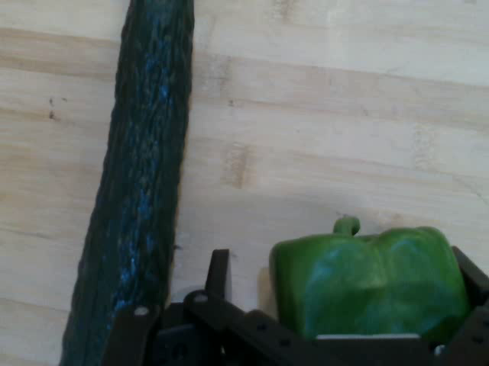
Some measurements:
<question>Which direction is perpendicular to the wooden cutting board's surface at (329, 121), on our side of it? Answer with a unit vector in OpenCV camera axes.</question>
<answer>x=-0.10, y=-0.31, z=-0.94</answer>
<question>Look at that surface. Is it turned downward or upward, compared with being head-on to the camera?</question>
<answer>up</answer>
